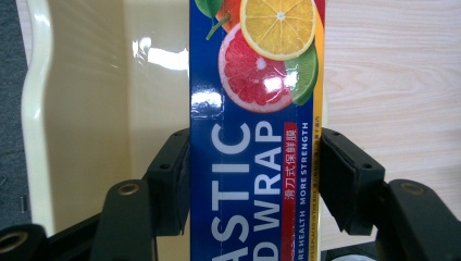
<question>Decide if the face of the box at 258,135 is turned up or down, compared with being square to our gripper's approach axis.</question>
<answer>up</answer>
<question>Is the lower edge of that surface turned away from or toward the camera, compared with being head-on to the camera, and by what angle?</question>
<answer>away by 3°</answer>
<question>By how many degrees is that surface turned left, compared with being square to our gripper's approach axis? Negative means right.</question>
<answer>-3</answer>
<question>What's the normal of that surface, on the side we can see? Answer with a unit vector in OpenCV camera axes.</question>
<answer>[0.05, 0.03, -1.00]</answer>
